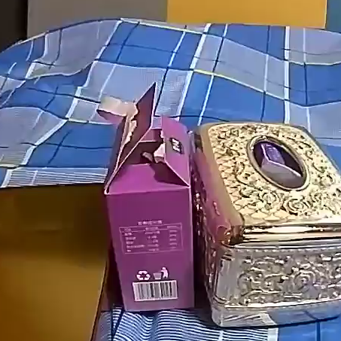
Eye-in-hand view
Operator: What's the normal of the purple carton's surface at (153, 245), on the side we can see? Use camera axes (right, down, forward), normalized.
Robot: (0.04, 0.48, -0.88)
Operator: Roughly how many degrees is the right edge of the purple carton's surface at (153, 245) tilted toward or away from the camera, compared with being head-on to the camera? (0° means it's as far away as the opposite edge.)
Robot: 1 degree away from the camera
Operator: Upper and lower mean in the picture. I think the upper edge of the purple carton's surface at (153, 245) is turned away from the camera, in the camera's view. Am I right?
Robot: Nope
